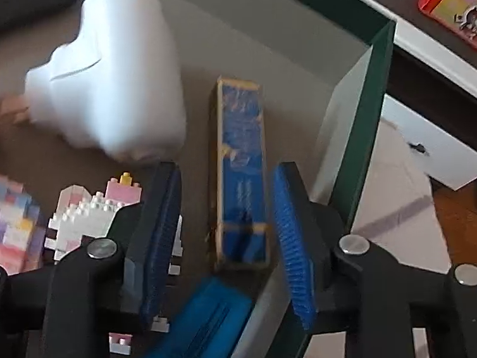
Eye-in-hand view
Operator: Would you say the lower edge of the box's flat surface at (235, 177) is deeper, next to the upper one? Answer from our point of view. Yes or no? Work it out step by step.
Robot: Normal (right, down, forward): [0.32, -0.34, -0.88]
Result: no
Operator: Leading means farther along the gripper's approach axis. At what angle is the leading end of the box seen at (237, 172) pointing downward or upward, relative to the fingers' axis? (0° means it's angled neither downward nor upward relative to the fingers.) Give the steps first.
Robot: Ends: upper (238, 76); lower (236, 268)
Axis, lower to upper (right, down, forward): [0.01, -0.93, 0.37]
Fingers: [-0.04, -0.50, 0.87]
Result: 39° up
